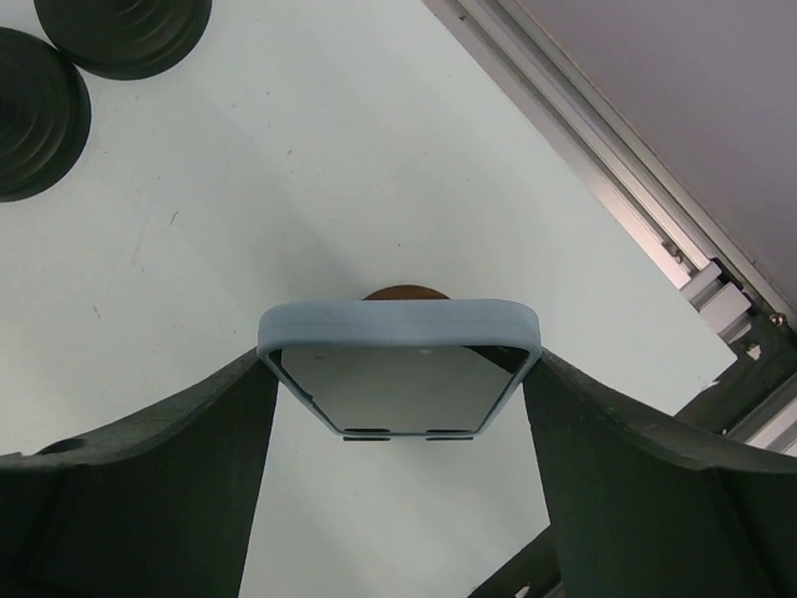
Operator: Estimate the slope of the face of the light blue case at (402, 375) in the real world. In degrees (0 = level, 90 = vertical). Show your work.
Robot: Normal (right, down, forward): [0.00, 0.91, -0.41]
Up: [-0.01, -0.08, -1.00]
Result: 70 degrees.
